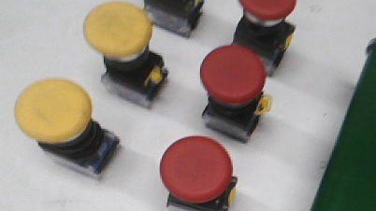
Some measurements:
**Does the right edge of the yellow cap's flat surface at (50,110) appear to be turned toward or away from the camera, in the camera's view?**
Toward the camera.

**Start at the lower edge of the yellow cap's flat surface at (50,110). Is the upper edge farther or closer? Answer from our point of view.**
Farther.

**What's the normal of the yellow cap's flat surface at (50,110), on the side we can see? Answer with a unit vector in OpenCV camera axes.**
[-0.08, -0.45, -0.89]

